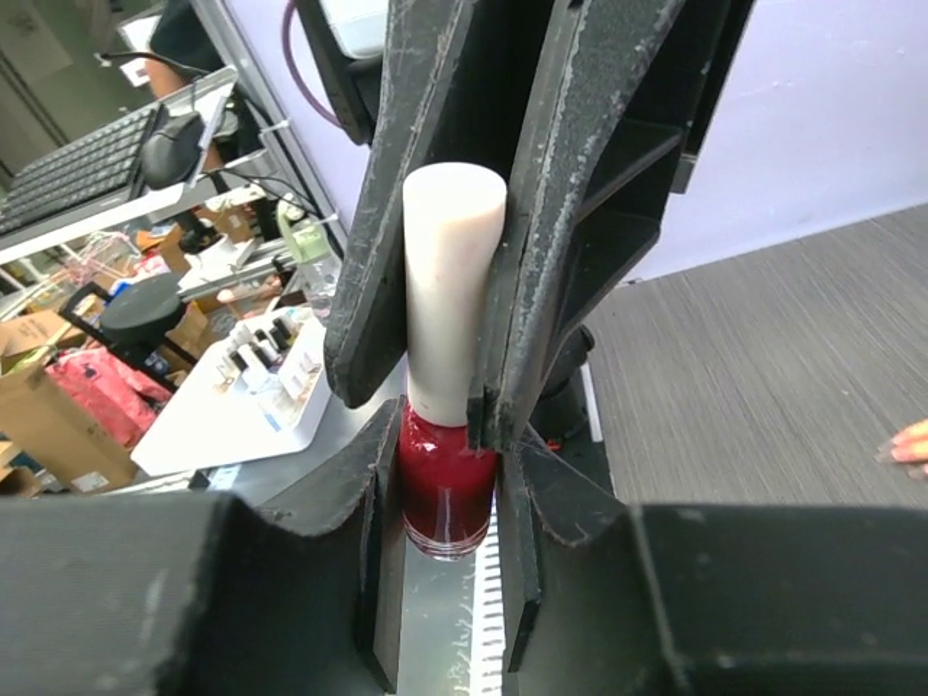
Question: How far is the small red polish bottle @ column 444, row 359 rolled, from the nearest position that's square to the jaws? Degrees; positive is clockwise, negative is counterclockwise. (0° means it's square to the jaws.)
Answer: 2

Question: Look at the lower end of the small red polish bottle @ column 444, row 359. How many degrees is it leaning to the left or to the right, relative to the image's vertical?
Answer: 2° left.

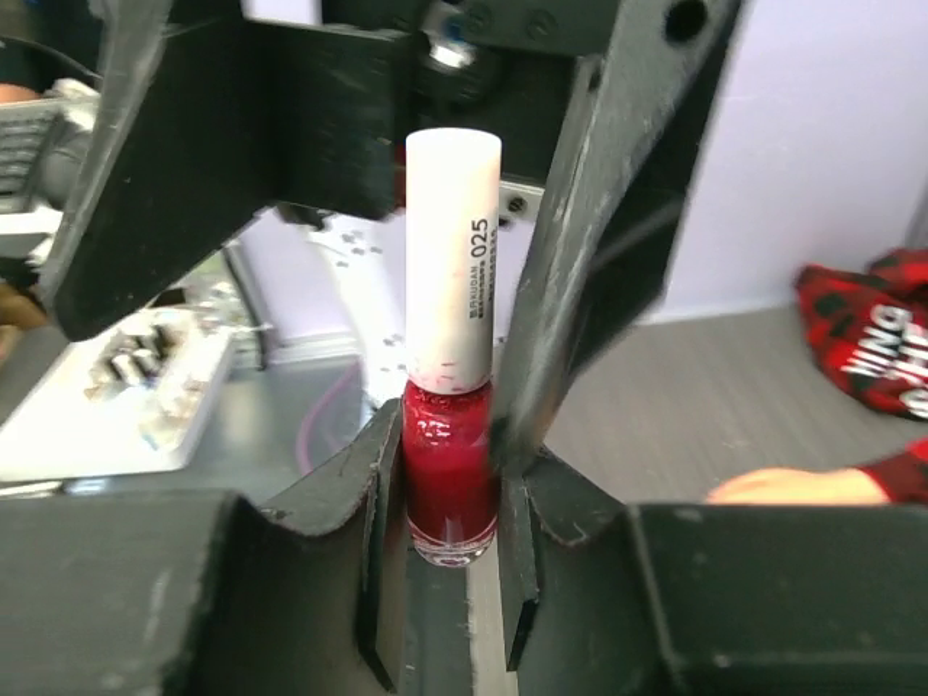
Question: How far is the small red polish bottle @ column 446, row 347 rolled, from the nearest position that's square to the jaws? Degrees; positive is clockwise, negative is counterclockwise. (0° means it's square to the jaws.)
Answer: 0

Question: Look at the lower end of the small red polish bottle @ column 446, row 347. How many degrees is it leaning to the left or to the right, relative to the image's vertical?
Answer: 0°.

